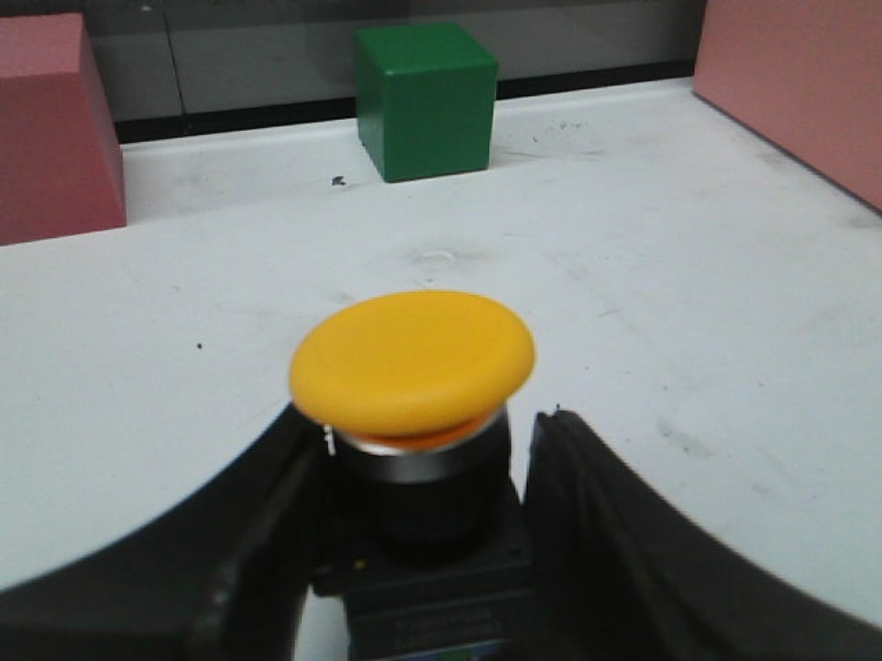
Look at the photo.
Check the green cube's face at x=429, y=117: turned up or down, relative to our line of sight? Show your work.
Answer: Normal (right, down, forward): x=0.31, y=0.66, z=-0.69
Result: down
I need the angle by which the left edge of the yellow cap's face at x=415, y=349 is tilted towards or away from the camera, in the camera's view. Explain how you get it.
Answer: Normal (right, down, forward): x=-0.02, y=-0.82, z=-0.57
Result: 4° away
